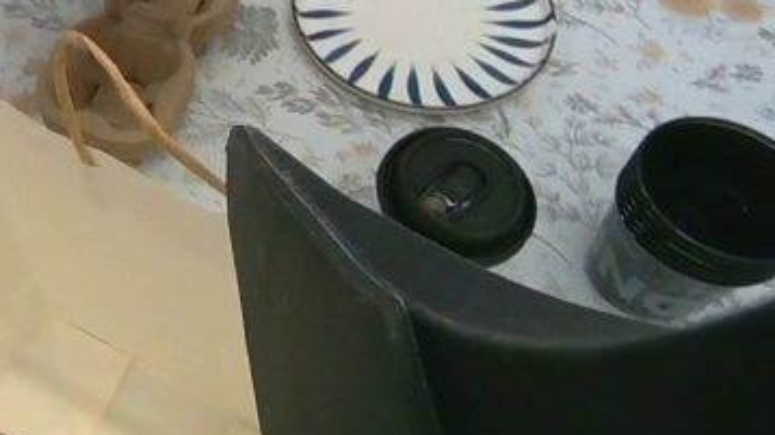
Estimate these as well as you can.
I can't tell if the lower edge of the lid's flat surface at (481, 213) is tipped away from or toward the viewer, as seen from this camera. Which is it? Toward the viewer.
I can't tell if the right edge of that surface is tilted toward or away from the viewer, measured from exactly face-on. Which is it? Away from the viewer.
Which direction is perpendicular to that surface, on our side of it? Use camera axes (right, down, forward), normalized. x=0.18, y=-0.43, z=-0.88
